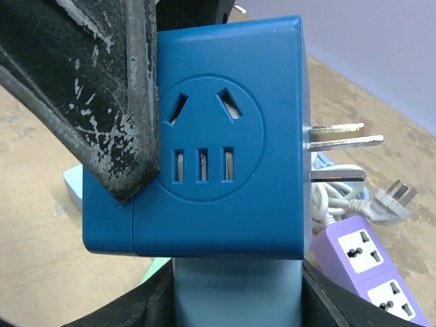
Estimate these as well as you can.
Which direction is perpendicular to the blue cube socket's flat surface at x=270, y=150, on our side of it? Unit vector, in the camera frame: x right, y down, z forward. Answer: [-0.24, -0.06, -0.97]
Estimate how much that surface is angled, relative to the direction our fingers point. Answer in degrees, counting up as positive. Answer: 44
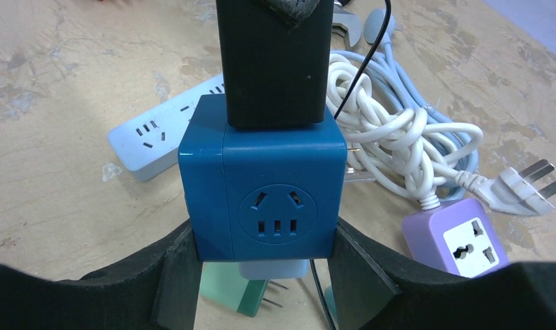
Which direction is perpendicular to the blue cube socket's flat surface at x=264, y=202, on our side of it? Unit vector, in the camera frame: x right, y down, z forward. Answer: [0.06, 0.48, -0.87]
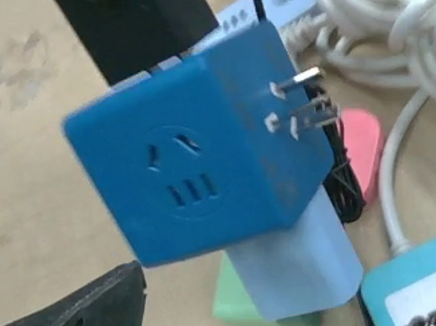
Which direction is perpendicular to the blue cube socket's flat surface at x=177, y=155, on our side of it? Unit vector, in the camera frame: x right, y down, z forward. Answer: [-0.34, 0.36, -0.87]
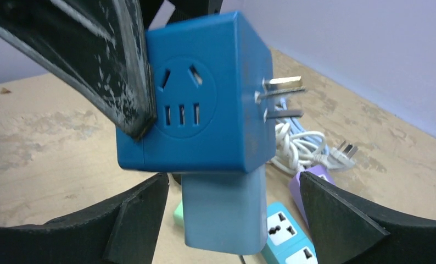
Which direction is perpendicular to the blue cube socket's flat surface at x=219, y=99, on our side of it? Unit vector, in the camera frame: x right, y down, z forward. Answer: [-0.37, 0.09, -0.92]
